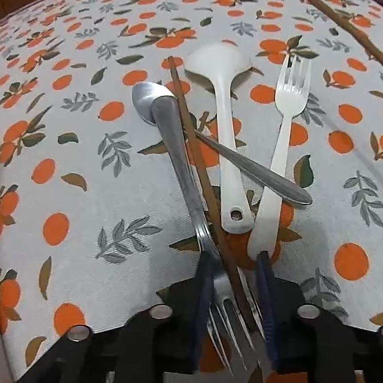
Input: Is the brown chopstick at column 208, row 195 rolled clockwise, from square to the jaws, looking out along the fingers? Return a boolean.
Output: False
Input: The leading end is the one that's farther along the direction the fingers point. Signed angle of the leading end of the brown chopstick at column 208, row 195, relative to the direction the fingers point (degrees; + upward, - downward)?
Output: 47
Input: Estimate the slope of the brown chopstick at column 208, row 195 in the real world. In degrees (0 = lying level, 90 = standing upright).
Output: 0°
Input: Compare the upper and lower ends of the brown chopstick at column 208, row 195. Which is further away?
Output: Upper
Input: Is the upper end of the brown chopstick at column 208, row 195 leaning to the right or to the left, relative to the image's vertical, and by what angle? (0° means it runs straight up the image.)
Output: Left by 17°
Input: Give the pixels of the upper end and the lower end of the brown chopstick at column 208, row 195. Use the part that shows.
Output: column 169, row 56 and column 252, row 332
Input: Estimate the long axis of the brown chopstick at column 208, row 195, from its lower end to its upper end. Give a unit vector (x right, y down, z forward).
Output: (-0.22, -0.84, 0.49)
